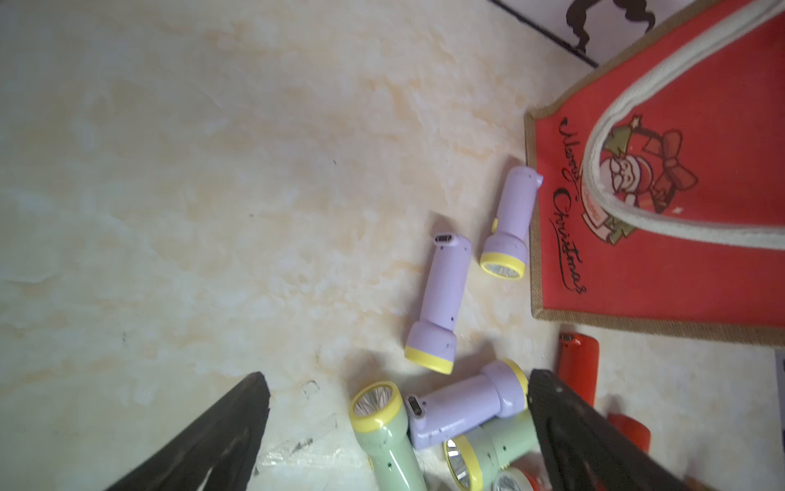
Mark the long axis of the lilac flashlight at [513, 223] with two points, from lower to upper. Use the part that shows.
[500, 277] and [525, 165]

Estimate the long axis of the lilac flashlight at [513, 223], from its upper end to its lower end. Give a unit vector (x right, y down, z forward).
[-0.36, 0.87, -0.33]

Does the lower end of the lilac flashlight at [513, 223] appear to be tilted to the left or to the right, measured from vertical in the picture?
Left.

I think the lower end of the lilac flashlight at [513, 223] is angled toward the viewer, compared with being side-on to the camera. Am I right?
Yes.

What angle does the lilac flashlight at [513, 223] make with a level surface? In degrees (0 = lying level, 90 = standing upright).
6 degrees.

